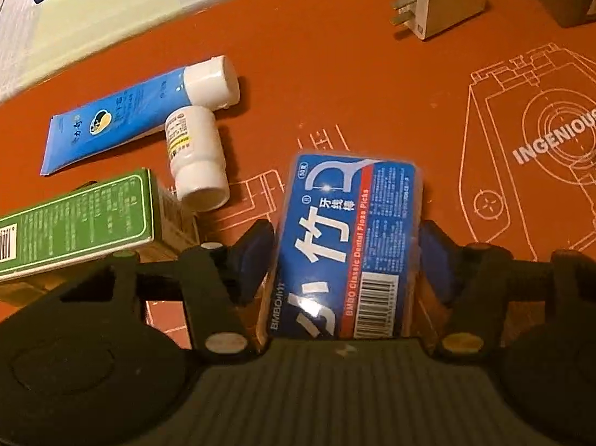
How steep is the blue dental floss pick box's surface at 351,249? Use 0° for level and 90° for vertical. 1°
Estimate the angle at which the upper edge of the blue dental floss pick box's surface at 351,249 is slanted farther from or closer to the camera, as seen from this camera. Farther by 14°
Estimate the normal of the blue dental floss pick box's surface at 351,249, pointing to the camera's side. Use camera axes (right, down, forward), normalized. (-0.15, -0.31, -0.94)
